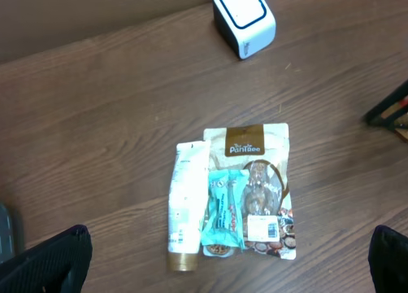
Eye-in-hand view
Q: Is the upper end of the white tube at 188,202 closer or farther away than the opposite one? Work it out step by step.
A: Ends: upper 194,140; lower 182,270
Axis, lower to upper (right, down, forward): (0.07, -0.93, 0.37)
Result: farther away
